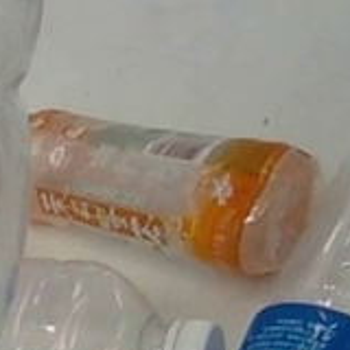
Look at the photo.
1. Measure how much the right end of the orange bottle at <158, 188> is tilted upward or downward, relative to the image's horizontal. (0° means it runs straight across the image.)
13 degrees down.
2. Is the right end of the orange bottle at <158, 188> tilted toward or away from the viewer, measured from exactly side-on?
Toward.
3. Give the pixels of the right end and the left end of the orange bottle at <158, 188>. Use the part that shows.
<307, 223> and <20, 156>
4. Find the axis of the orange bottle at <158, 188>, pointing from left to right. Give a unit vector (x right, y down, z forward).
[0.84, 0.22, -0.49]
